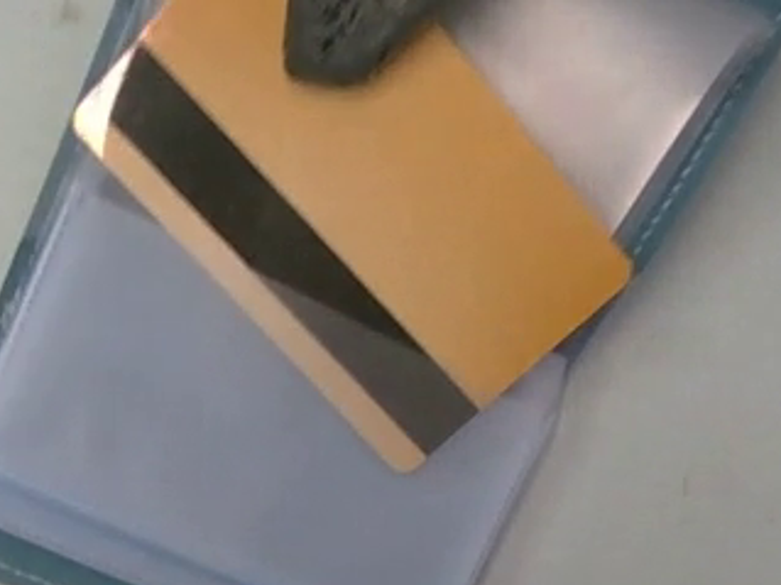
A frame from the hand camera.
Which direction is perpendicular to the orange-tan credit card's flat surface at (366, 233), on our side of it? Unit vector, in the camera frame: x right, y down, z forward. x=0.10, y=0.14, z=-0.99
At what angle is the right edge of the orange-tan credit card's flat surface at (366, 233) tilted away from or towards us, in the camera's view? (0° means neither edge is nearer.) 5 deg away from us
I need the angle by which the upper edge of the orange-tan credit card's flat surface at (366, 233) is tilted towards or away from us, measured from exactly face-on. 5 deg towards us
